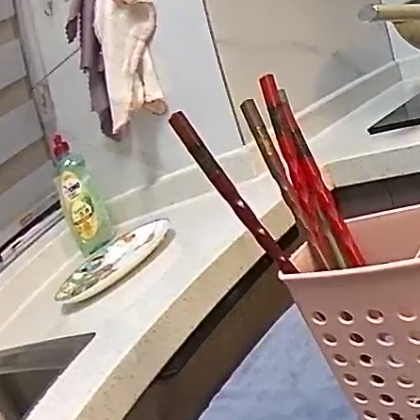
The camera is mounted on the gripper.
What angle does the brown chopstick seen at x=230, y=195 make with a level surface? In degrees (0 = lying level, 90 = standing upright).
75°.
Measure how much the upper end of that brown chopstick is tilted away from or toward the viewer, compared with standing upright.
6° away from the viewer.
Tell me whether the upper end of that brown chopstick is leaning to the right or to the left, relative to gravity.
To the left.
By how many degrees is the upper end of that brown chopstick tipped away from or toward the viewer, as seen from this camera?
5° toward the viewer.
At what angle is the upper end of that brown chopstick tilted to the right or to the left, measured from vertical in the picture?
37° to the left.
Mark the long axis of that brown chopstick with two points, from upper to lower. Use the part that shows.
x=172, y=113 and x=293, y=275
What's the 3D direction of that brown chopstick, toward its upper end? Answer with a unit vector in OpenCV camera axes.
x=-0.64, y=-0.76, z=-0.07
